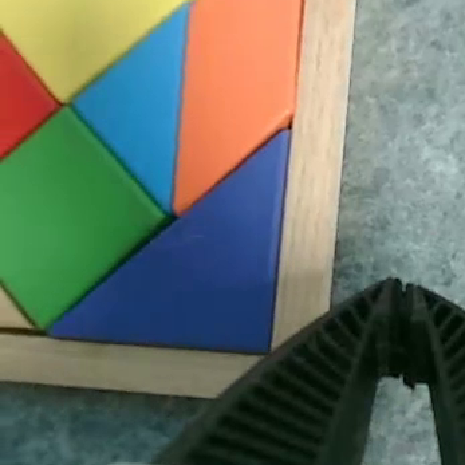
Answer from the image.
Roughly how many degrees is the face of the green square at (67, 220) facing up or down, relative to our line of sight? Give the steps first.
Normal (right, down, forward): (-0.37, -0.05, -0.93)
Result: 5° up

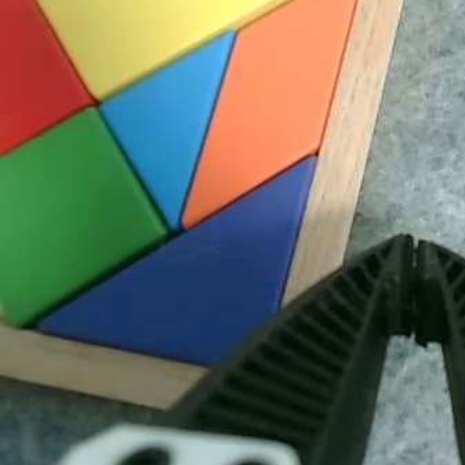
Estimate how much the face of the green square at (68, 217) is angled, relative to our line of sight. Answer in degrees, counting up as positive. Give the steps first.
Normal (right, down, forward): (-0.29, -0.10, -0.95)
Result: 9

